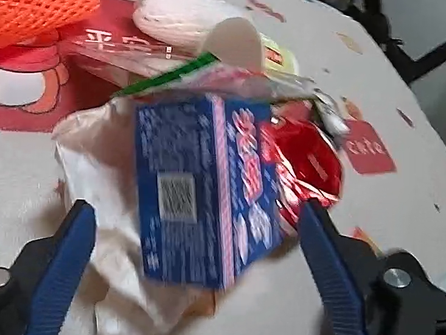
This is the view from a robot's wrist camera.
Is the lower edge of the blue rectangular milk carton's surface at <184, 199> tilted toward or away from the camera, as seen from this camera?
away from the camera
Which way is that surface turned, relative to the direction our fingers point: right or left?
left
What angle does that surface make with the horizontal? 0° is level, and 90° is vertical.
66 degrees
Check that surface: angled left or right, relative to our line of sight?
left
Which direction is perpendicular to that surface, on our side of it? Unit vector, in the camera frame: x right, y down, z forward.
x=-0.36, y=0.10, z=-0.93
